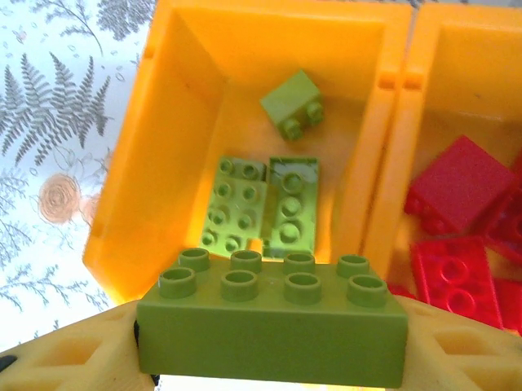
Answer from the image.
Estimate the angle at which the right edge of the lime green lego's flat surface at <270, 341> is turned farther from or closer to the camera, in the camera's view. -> 3 deg closer to the camera
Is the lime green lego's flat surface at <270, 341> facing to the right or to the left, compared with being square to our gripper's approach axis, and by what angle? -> 4 deg to the left
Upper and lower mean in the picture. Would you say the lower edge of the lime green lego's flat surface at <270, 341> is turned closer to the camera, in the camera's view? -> No
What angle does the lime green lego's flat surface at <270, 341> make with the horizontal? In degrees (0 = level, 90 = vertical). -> 20 deg
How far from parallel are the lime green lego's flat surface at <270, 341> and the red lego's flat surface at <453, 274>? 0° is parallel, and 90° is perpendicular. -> 18 deg
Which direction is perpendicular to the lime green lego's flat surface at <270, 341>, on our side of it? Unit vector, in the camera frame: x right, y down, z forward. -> (-0.07, 0.16, -0.98)
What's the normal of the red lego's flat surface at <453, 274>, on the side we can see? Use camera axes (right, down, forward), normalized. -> (-0.26, -0.09, -0.96)
